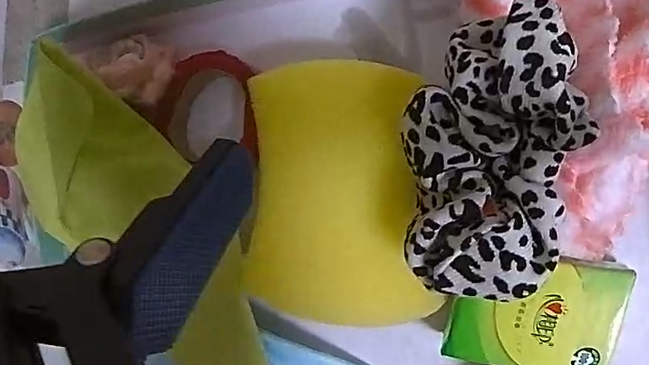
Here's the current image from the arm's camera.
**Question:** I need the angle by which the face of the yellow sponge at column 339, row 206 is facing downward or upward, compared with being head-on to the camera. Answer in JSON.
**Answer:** {"direction": "down", "degrees": 5}

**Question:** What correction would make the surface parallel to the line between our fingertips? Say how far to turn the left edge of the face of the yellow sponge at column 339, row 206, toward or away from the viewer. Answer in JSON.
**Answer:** {"turn": "toward", "degrees": 3}

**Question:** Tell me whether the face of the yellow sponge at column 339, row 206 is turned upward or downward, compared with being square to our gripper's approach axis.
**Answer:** Up

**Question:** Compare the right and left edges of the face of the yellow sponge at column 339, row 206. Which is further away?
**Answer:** The left edge

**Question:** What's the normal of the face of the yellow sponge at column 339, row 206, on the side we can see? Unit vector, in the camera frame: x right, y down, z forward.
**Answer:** [-0.31, 0.04, -0.95]

